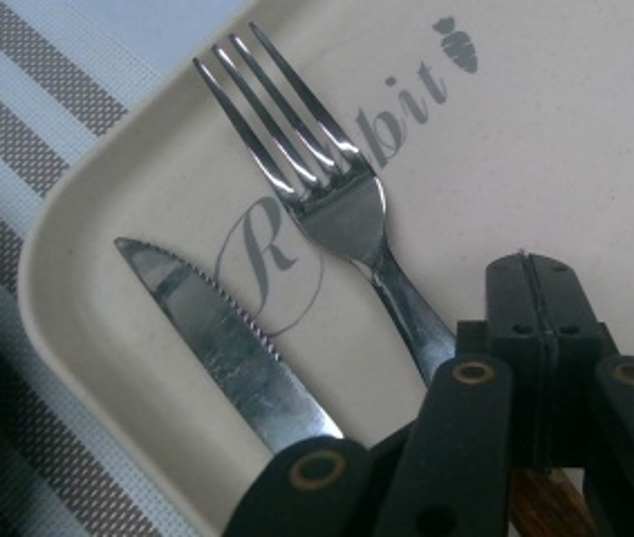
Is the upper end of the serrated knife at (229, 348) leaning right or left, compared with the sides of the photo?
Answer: Left.
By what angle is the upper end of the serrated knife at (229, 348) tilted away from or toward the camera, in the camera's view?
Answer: Away by 23 deg.
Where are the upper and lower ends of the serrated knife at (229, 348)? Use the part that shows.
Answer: (134, 229) and (318, 456)
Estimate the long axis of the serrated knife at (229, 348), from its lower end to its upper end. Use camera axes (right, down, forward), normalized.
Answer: x=-0.60, y=-0.70, z=0.38
